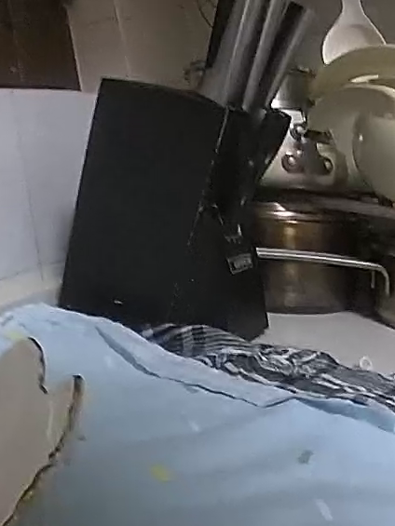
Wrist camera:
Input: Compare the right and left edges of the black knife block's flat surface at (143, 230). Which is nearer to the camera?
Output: The right edge.
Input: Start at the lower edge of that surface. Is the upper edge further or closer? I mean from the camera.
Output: Closer.
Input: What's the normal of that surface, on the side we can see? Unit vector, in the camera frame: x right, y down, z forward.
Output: x=-0.45, y=0.18, z=-0.87
